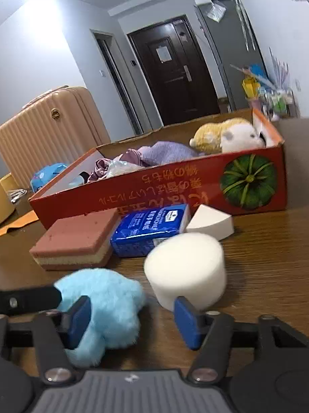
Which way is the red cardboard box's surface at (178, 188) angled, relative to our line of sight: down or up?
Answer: down
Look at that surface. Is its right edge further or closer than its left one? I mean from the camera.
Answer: closer
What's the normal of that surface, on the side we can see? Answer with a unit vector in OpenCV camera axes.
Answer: (-0.24, 0.54, -0.81)
